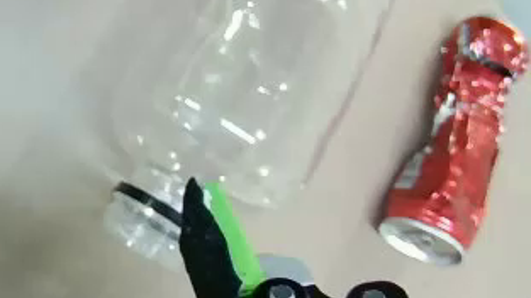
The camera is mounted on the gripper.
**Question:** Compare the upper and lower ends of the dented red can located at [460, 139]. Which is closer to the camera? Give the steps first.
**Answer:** Ends: lower [420, 260]; upper [488, 15]
Axis, upper to lower (right, down, forward): (-0.39, 0.88, -0.28)
Result: Lower

